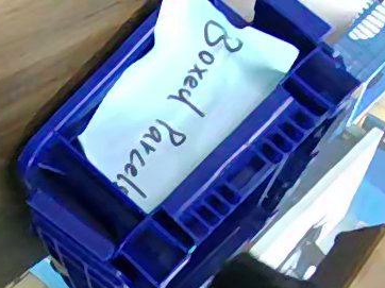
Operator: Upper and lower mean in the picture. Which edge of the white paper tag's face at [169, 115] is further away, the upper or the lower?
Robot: Upper.
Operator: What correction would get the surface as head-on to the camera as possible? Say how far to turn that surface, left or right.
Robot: Turn it 8 deg left.
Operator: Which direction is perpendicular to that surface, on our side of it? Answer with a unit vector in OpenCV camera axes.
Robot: x=0.16, y=-0.34, z=-0.93
